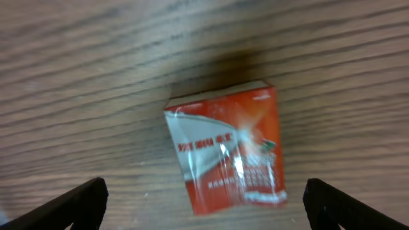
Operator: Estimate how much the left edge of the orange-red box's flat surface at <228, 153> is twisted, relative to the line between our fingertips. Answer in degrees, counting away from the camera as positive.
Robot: 2
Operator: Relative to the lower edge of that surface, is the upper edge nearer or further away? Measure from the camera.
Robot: nearer
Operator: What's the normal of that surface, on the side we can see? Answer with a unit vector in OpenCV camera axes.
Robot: x=-0.04, y=0.35, z=-0.94
